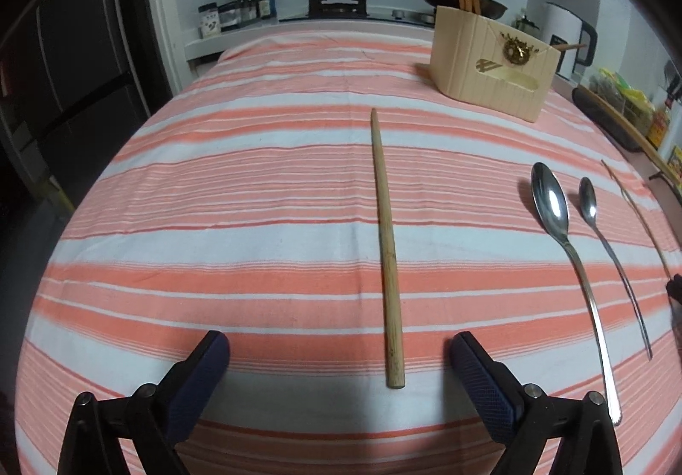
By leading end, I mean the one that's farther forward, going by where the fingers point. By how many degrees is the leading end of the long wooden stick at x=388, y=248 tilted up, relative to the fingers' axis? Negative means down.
42
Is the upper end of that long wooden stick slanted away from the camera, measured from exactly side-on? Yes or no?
Yes.
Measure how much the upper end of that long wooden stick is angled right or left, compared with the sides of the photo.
5° left.
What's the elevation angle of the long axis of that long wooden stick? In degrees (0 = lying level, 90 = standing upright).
0°.
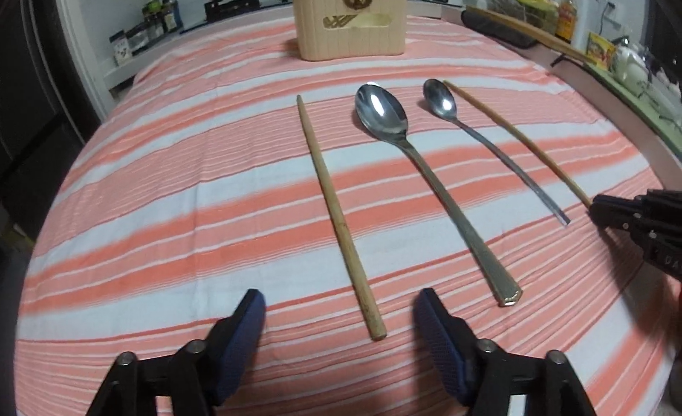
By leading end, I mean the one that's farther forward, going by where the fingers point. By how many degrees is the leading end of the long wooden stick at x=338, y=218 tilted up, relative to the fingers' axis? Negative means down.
37
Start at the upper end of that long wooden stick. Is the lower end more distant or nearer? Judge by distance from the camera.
Nearer.
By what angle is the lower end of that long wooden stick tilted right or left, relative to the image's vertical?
19° right.
